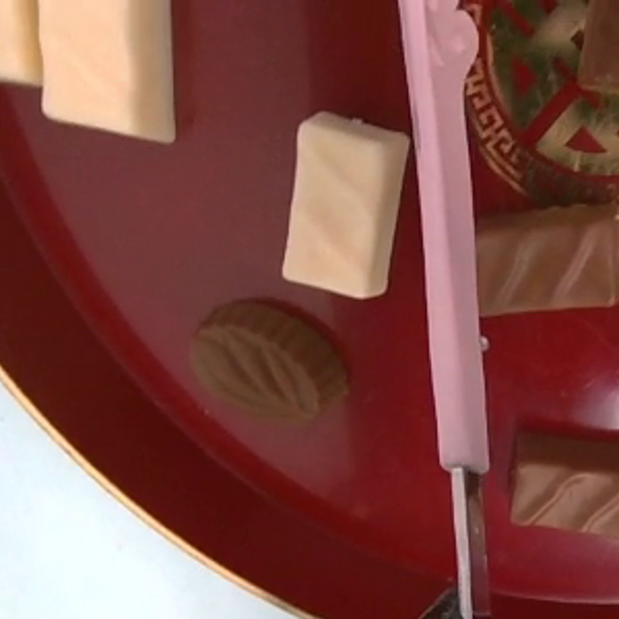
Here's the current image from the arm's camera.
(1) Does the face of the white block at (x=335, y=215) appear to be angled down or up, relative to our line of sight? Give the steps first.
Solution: Normal (right, down, forward): x=-0.26, y=0.25, z=-0.93
Result: down
